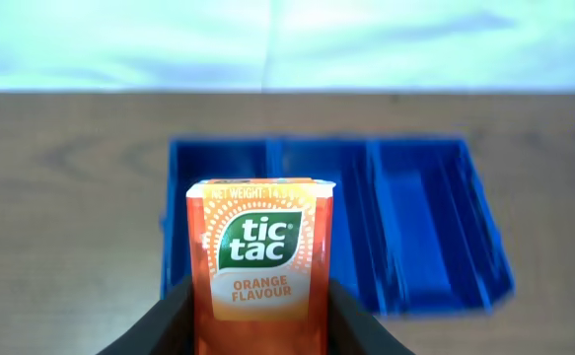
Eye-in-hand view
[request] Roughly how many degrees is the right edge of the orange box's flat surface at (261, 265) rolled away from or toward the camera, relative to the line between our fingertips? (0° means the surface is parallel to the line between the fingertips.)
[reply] 5 deg away from the camera
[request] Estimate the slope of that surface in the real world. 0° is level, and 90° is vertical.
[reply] 28 deg
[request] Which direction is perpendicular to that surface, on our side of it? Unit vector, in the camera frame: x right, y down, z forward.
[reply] (0.12, 0.06, -0.99)
